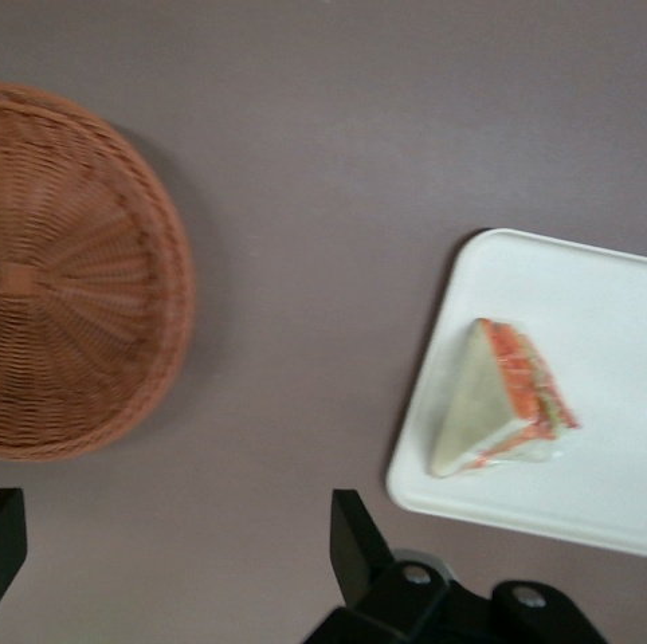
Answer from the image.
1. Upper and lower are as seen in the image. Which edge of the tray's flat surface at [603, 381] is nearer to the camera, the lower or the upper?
The upper edge
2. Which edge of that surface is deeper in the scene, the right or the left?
The right edge
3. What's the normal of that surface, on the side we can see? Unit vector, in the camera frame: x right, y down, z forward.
x=0.16, y=0.25, z=-0.96
